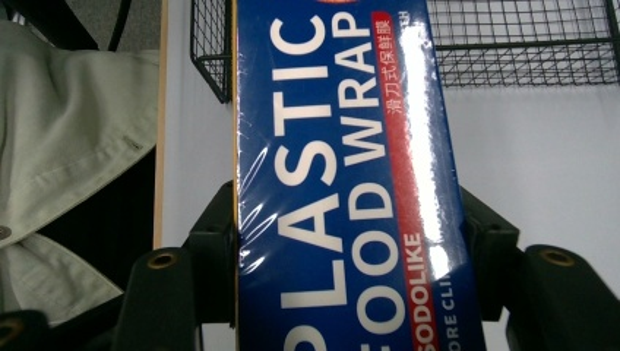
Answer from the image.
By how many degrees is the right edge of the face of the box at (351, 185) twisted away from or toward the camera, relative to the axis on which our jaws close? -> 0 degrees
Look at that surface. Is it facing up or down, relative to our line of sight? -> Up
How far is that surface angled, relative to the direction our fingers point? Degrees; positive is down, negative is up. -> -31
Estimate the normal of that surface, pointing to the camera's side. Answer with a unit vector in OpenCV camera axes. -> [0.01, -0.22, -0.98]
